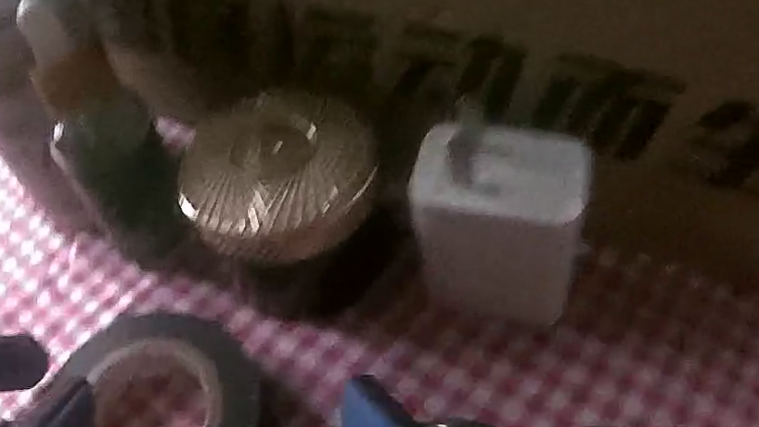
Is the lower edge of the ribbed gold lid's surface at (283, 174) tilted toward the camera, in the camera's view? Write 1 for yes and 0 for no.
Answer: 1
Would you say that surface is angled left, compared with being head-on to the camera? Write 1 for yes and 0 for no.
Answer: 1
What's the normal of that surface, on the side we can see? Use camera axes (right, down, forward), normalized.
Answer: (-0.14, -0.55, -0.83)
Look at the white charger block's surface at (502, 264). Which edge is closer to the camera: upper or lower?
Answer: upper
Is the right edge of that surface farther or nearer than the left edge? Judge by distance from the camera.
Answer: nearer
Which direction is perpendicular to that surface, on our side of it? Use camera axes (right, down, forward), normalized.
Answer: (-0.28, 0.75, -0.60)
